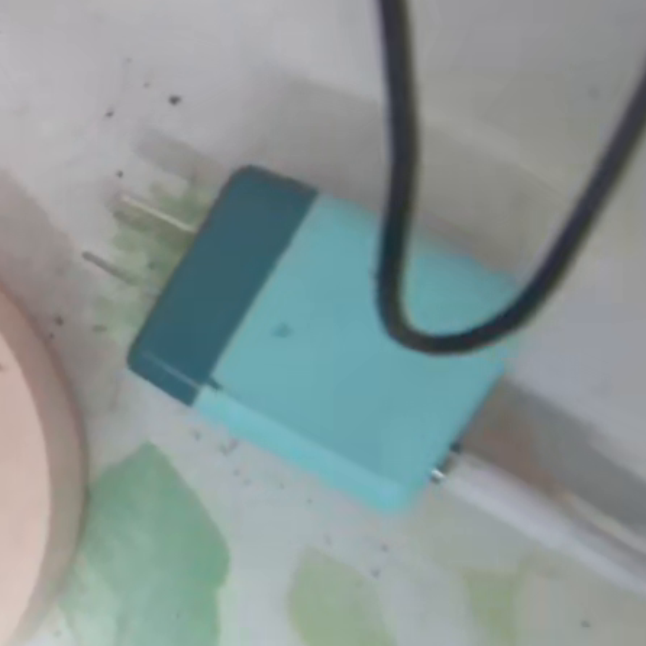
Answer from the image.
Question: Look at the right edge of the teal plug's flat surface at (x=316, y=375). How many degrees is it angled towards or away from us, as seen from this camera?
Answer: away from us by 2 degrees

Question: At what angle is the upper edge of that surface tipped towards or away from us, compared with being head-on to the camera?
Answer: towards us by 6 degrees

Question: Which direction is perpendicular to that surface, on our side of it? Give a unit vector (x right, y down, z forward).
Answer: [0.04, 0.06, -1.00]

